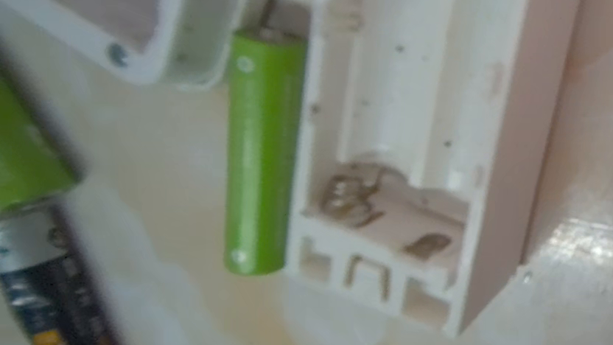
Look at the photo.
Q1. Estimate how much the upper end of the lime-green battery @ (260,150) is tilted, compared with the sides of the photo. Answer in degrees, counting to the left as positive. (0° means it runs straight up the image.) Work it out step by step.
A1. Ends: upper (268,29); lower (252,275)
Result: -4

